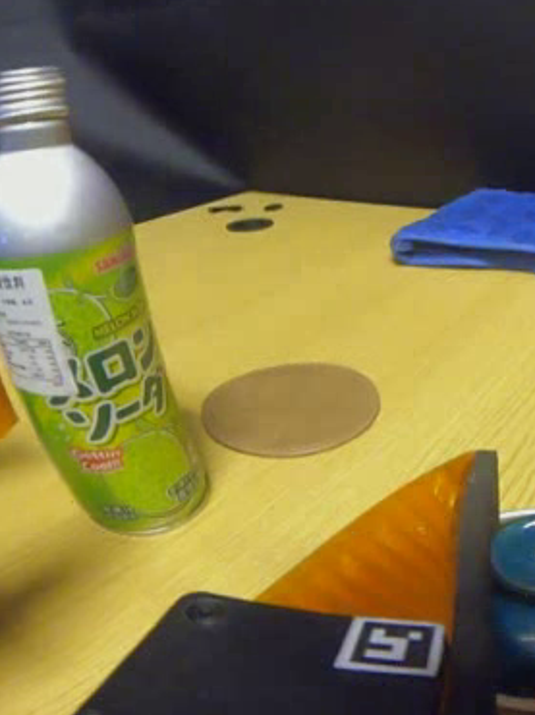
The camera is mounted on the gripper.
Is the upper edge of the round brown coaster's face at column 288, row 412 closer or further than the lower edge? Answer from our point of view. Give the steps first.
Normal (right, down, forward): [-0.09, -0.88, -0.46]
Result: further
